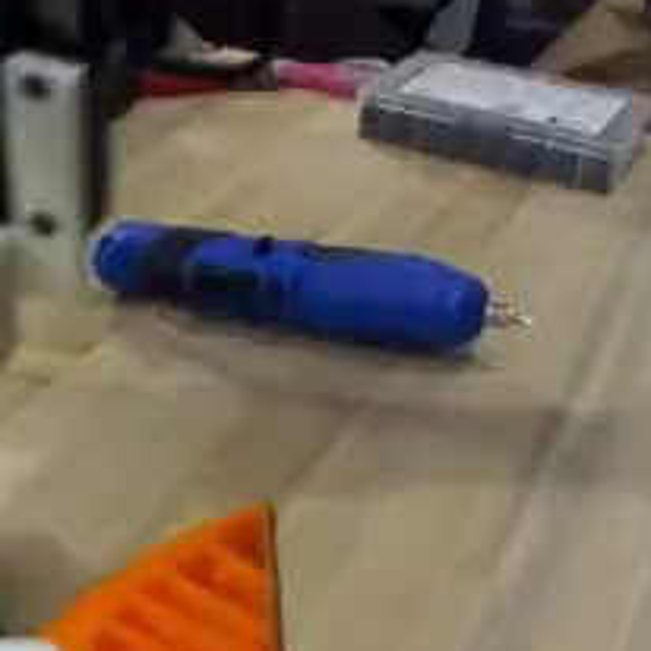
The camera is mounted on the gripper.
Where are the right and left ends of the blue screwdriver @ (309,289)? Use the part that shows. (525,325) and (93,252)
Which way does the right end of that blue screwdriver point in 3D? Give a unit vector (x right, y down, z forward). [0.97, 0.17, -0.16]
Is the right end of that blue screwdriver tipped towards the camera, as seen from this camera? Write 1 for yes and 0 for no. 1
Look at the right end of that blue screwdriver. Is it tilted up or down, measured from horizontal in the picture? down
